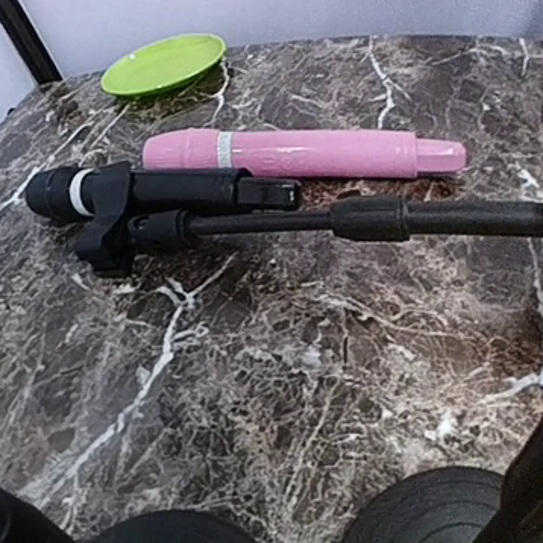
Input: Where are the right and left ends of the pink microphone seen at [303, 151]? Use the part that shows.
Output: [464, 163] and [142, 153]
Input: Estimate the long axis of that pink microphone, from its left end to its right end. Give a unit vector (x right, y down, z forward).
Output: [0.99, 0.06, -0.14]
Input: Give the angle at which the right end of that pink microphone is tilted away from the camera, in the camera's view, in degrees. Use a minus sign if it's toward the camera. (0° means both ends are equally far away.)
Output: -5
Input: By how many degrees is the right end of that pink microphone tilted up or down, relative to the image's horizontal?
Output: 2 degrees down
